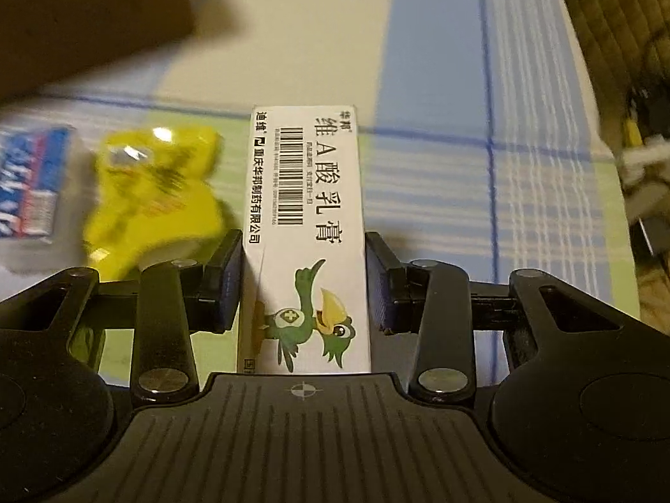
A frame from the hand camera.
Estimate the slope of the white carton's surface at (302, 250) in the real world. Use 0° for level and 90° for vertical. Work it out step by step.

Normal (right, down, forward): (0.02, -0.37, -0.93)
Up: (0.02, -0.37, -0.93)
Result: 0°

